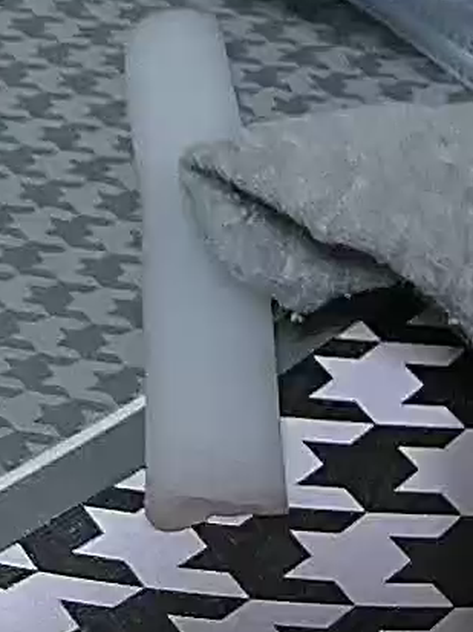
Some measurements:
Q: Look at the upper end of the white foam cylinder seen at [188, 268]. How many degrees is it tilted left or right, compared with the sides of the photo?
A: Left by 7 degrees
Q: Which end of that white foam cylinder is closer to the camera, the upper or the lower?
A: The lower end
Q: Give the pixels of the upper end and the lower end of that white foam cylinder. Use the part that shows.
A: [154, 11] and [221, 524]
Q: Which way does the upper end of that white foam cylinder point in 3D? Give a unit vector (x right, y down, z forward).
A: x=-0.14, y=-0.90, z=0.41
